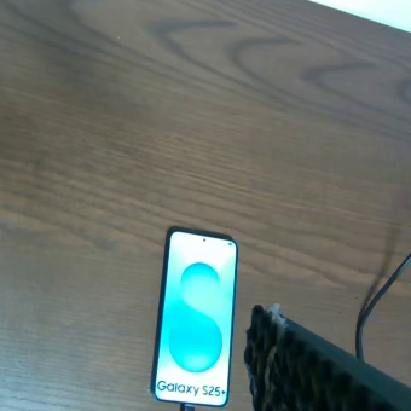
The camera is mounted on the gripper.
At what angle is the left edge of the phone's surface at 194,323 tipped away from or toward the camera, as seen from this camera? toward the camera by 27°
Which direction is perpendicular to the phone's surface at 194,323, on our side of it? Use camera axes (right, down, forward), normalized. x=0.48, y=-0.15, z=-0.87
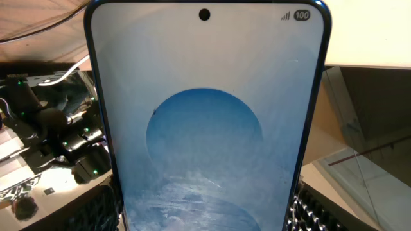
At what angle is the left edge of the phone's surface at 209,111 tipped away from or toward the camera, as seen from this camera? away from the camera by 2°
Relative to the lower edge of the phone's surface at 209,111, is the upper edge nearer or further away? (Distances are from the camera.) nearer
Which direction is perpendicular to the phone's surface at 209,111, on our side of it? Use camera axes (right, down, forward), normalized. x=-0.06, y=0.37, z=-0.93
